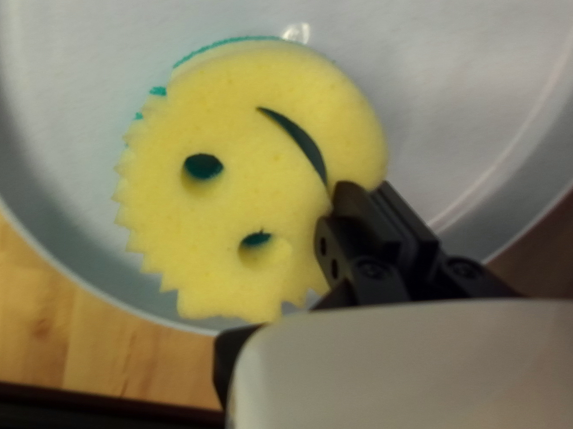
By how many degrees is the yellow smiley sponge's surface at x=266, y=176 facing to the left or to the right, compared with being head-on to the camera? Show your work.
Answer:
Normal (right, down, forward): x=0.18, y=0.36, z=-0.92
Result: right by 8°
